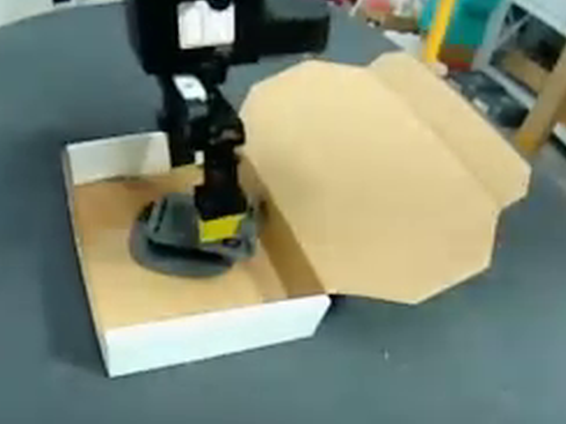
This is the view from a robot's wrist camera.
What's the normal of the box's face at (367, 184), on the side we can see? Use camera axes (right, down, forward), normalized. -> [-0.20, -0.60, -0.77]
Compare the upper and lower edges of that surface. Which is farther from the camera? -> upper
